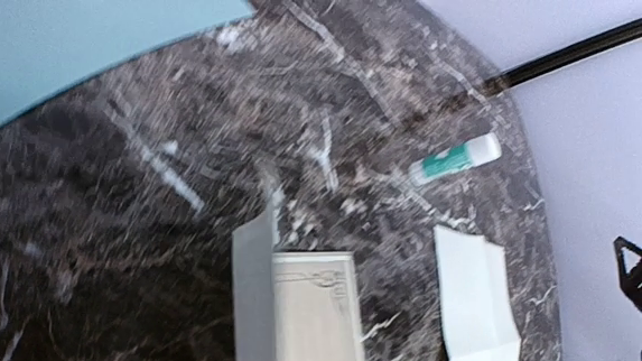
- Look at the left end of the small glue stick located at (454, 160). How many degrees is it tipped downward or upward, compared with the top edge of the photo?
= down by 21°
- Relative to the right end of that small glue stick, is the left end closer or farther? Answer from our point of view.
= farther
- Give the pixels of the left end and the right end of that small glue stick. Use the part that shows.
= (410, 177) and (499, 143)
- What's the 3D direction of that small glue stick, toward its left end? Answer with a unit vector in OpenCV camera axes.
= (-0.64, 0.33, 0.70)
